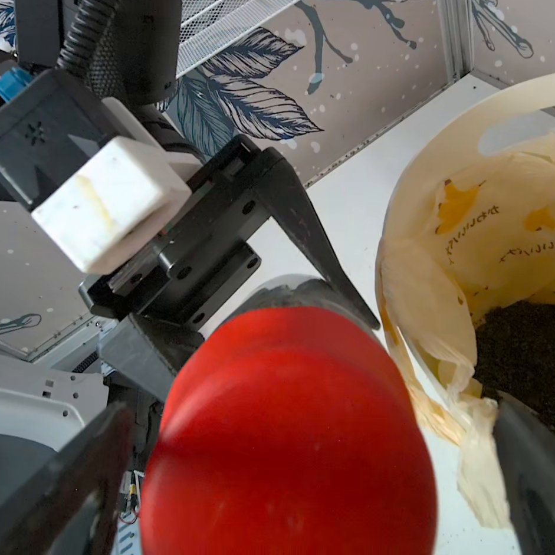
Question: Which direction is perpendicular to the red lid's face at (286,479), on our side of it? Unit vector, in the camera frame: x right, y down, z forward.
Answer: (-0.03, 0.03, -1.00)

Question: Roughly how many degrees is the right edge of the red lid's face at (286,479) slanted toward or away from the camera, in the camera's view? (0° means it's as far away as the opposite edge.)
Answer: 0 degrees.

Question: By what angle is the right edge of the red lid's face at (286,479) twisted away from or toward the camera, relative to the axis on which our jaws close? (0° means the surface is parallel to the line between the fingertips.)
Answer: Away from the camera by 3 degrees.

